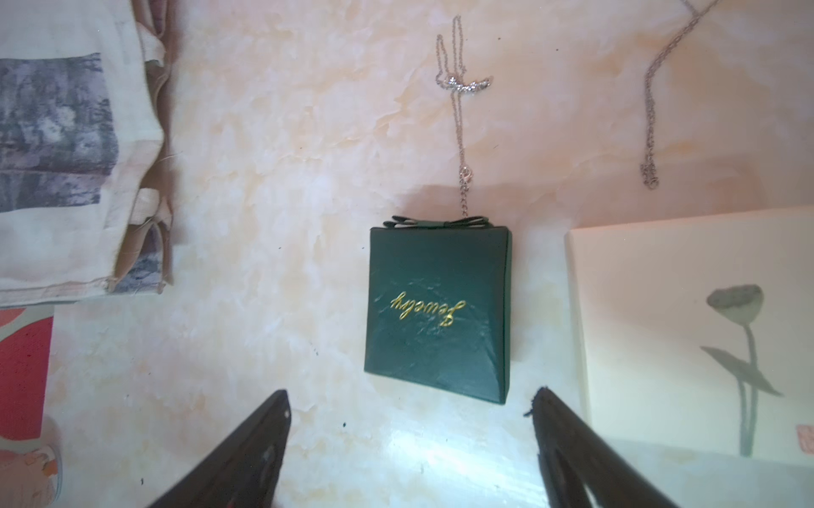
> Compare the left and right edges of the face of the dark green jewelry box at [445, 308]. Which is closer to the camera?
The right edge.
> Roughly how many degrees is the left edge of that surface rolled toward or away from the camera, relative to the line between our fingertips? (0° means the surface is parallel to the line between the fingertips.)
Away from the camera by 23 degrees.
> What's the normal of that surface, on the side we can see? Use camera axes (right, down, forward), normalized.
[-0.41, -0.04, -0.91]
